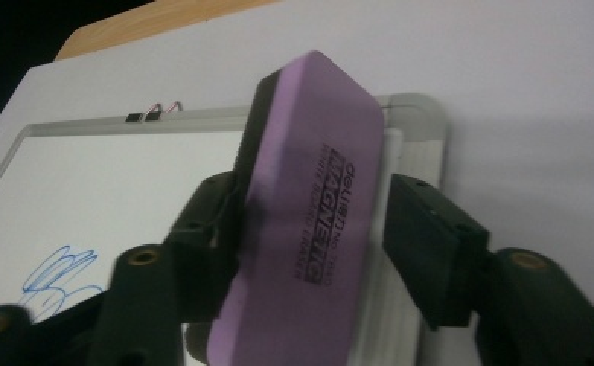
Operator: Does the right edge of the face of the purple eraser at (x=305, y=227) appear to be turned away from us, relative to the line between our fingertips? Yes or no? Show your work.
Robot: Normal (right, down, forward): x=0.64, y=-0.09, z=-0.76
Line between the fingertips: x=1.00, y=0.01, z=0.06
Result: yes
